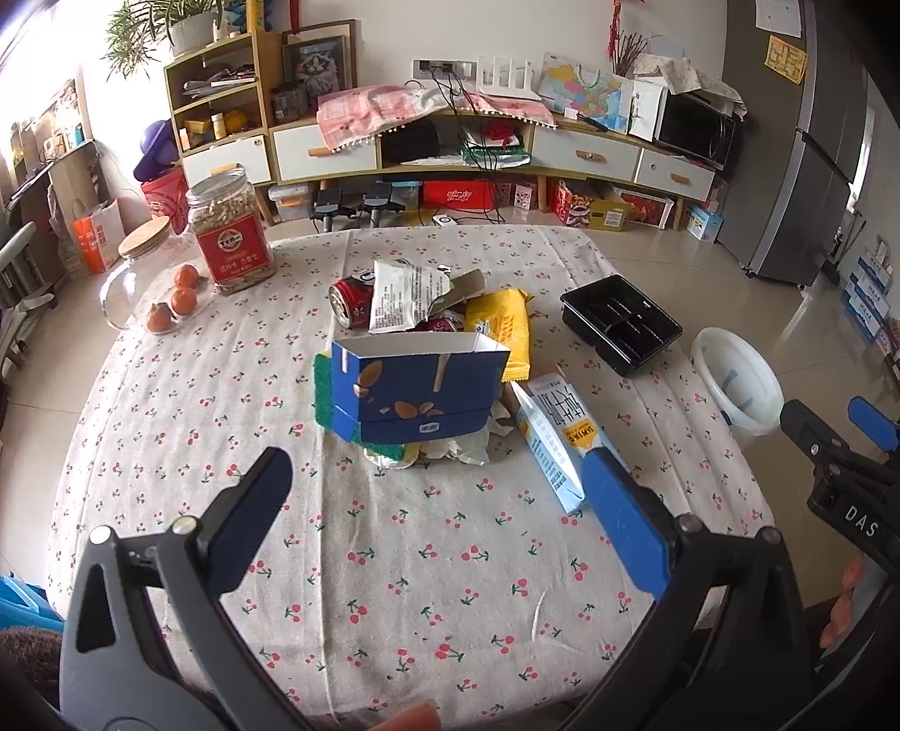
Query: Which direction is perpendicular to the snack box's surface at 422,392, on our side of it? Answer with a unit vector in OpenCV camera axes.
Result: x=0.34, y=0.58, z=-0.74
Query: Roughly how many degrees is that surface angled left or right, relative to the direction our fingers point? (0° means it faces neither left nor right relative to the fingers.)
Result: Right by 19°
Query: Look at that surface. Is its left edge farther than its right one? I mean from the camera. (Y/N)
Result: N
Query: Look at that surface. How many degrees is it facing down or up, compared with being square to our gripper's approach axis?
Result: Down by 20°
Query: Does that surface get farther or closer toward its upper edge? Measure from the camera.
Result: Closer
